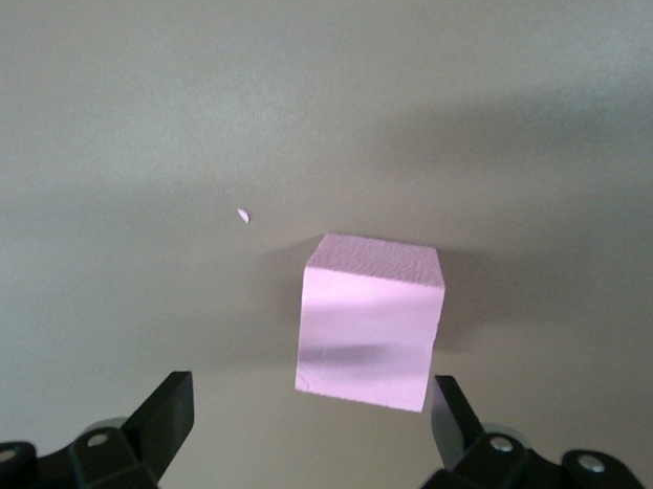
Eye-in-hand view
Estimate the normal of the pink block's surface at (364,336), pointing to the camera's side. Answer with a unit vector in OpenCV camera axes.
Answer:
(-0.17, 0.26, -0.95)
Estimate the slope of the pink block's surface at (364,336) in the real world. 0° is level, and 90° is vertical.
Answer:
1 degree
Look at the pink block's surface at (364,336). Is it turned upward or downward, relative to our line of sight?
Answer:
down
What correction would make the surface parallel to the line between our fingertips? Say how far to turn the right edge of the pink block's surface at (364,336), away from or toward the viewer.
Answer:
turn it 8 degrees away from the viewer
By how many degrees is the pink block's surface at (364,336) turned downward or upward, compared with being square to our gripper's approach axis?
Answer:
10 degrees down
